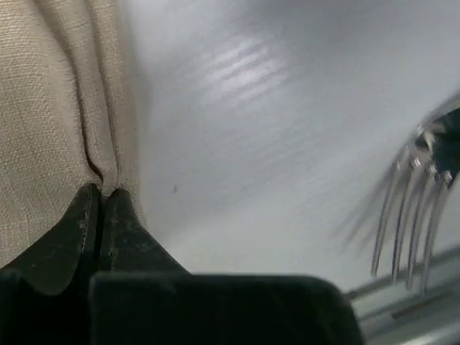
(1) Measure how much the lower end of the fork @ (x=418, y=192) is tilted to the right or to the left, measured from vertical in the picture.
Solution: Left by 14°
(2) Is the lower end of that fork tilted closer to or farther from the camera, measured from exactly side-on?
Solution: Farther
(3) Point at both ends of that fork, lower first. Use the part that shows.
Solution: (x=395, y=285) and (x=441, y=97)
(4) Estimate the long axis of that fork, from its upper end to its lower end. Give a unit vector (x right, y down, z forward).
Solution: [-0.05, 0.91, 0.42]
